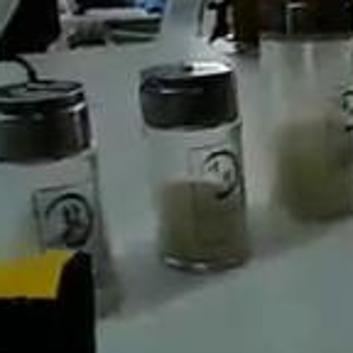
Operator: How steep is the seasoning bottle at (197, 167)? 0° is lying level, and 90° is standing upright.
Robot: 88 deg
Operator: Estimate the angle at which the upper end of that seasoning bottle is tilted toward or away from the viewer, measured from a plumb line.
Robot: away from the viewer by 2 deg
